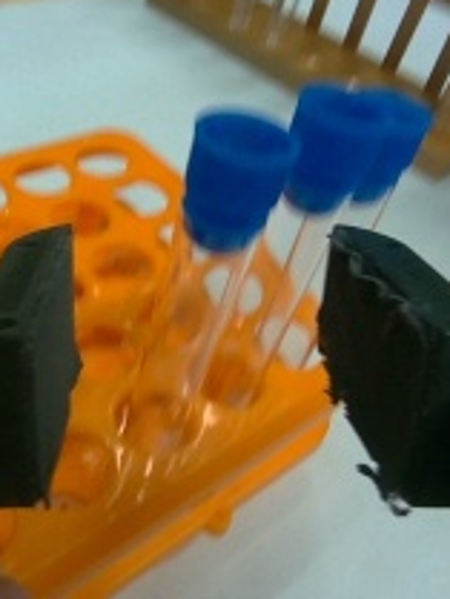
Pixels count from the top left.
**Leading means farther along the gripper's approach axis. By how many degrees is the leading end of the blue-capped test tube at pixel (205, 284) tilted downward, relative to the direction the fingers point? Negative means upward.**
62

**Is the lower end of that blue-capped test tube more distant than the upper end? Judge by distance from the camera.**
yes

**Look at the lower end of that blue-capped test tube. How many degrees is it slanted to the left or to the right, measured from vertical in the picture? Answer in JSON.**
{"direction": "left", "degrees": 16}

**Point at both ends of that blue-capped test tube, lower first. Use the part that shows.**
(156, 455) and (253, 115)

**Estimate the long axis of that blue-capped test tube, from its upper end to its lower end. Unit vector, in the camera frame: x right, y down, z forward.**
(-0.21, 0.64, 0.74)

